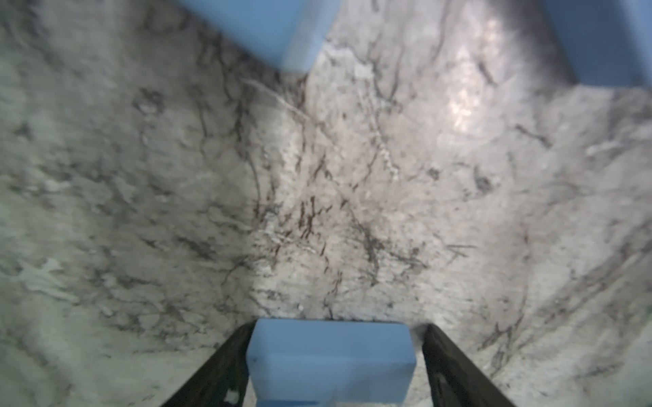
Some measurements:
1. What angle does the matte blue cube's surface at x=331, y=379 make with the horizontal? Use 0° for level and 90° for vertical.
3°
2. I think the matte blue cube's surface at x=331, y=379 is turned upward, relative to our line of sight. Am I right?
no
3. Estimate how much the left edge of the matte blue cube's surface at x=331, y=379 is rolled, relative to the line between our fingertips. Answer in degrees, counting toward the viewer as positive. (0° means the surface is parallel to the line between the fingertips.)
-1
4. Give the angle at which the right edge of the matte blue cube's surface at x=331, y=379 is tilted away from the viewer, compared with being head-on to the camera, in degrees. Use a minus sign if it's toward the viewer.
-2
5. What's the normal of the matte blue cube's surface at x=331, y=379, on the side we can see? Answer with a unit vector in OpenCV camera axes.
[-0.04, 0.41, -0.91]
